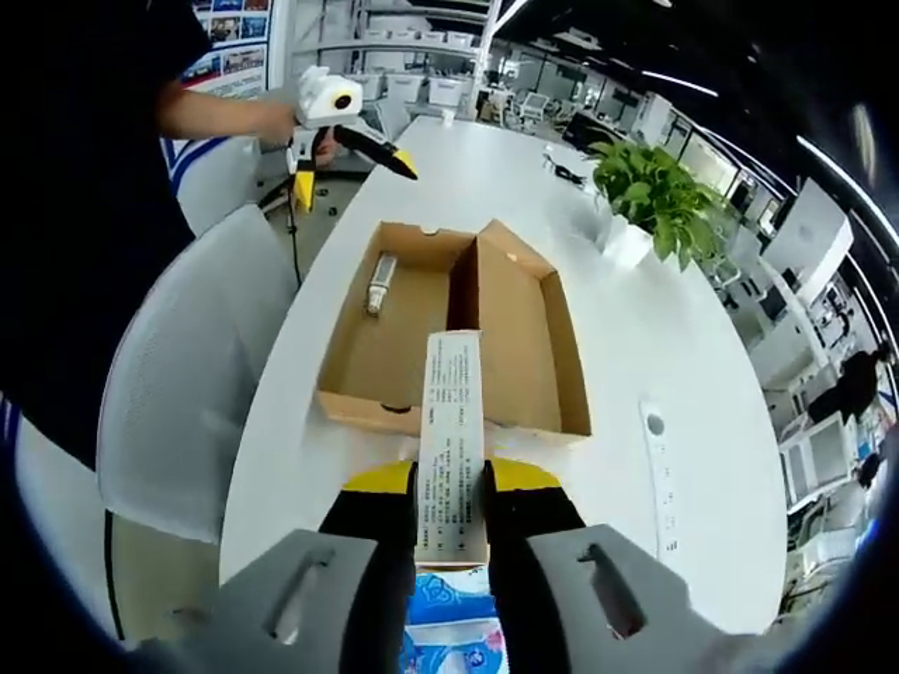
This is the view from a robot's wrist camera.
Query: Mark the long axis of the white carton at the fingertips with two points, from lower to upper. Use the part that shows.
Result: (448, 567) and (455, 330)
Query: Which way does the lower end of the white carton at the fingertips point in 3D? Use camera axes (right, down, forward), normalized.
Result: [-0.03, 0.69, -0.72]
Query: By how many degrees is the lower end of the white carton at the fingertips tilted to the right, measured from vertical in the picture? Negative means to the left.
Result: -2
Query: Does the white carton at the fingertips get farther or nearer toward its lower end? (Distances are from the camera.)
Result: nearer
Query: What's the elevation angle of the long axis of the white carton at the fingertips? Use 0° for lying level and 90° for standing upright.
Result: 9°
